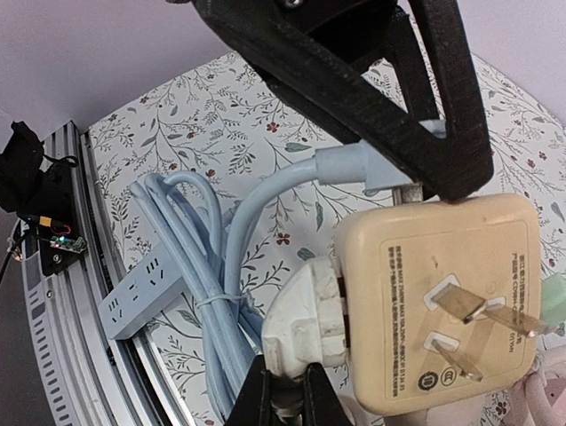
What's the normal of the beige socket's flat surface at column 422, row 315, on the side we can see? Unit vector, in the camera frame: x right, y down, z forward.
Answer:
[-0.15, -0.04, -0.99]
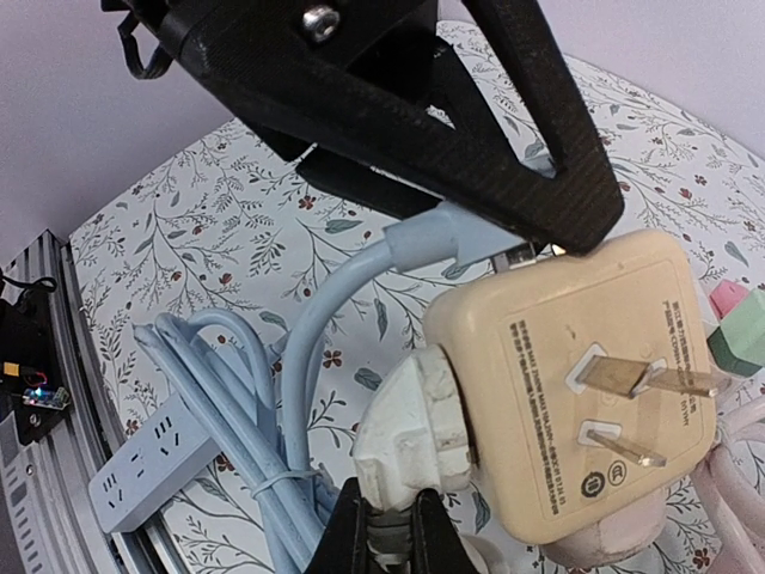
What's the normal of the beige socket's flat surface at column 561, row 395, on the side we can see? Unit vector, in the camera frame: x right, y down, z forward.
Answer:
[-0.02, -0.08, -1.00]
